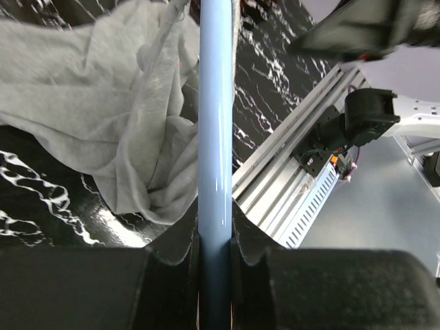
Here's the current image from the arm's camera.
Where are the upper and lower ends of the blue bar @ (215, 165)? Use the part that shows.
(216, 0) and (214, 329)
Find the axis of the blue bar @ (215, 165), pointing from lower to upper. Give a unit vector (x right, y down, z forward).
x=0.00, y=-0.99, z=0.10
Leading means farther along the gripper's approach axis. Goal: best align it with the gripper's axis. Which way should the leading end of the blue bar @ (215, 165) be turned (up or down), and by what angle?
Turn it 35 degrees down
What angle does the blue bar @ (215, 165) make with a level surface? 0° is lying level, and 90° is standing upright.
11 degrees
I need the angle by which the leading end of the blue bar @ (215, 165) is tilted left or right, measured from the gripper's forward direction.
1 degree left
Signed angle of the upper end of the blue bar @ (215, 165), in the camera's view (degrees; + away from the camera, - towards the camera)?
8
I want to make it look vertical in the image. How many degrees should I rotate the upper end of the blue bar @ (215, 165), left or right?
0 degrees
